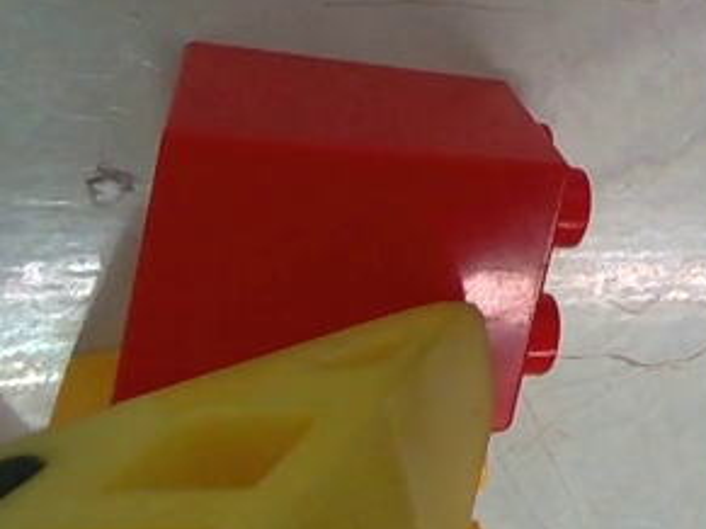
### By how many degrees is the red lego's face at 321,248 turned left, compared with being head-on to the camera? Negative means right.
-4

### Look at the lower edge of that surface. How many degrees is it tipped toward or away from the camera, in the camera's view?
Away by 24°

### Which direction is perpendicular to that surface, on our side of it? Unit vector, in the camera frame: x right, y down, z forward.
(0.08, 0.42, -0.90)

